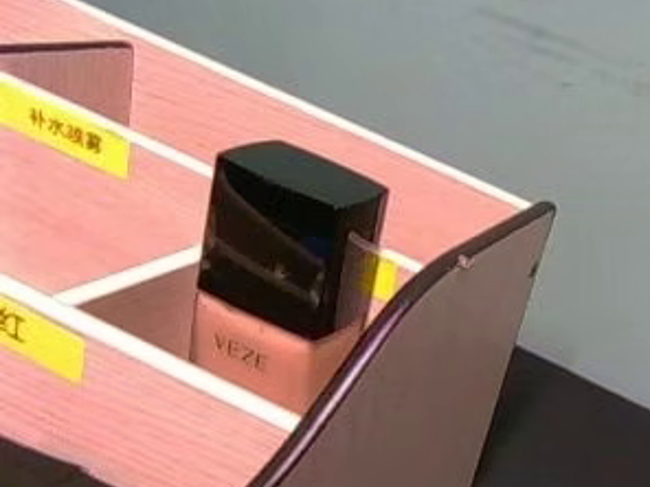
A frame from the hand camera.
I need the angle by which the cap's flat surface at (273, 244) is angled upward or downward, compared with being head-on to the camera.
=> down by 19 degrees
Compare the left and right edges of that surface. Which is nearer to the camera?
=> right
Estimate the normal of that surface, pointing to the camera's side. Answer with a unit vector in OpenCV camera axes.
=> x=-0.54, y=0.27, z=-0.80
